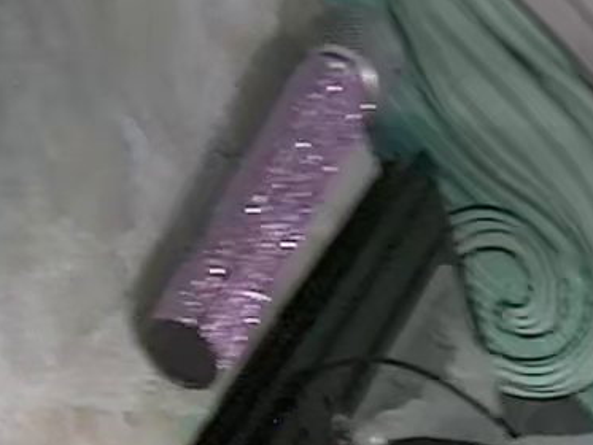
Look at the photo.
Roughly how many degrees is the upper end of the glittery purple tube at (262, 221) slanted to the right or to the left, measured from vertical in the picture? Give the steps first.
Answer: Ends: upper (355, 52); lower (174, 379)
Result: 29 degrees to the right
